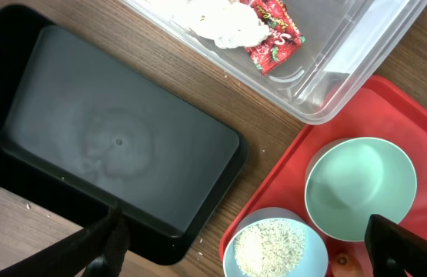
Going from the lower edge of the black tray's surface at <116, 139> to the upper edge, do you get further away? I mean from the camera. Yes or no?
no
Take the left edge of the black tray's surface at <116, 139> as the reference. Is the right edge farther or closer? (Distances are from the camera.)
closer
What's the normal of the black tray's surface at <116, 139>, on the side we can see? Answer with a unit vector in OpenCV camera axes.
(-0.11, 0.22, -0.97)
